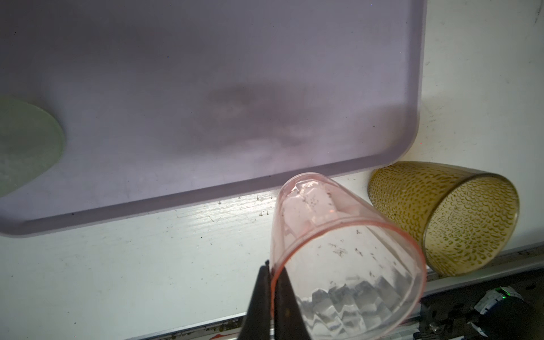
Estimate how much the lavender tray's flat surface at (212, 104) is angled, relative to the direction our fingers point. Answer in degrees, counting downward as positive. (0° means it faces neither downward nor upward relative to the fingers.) -11
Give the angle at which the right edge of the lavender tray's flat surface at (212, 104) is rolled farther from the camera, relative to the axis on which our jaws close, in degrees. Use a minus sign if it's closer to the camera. 6
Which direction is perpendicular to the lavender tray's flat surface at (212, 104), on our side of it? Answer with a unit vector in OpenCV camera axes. x=0.13, y=0.29, z=-0.95
